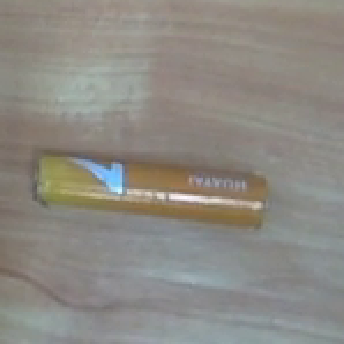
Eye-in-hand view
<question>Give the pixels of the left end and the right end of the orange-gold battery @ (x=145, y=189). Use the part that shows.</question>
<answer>(x=36, y=176) and (x=265, y=202)</answer>
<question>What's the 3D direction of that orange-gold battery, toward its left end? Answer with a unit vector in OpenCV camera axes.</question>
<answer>[-0.97, -0.11, -0.21]</answer>
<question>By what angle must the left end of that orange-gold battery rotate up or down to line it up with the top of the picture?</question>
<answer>turn it 7 degrees down</answer>
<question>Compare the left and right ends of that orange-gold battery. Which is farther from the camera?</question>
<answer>right</answer>
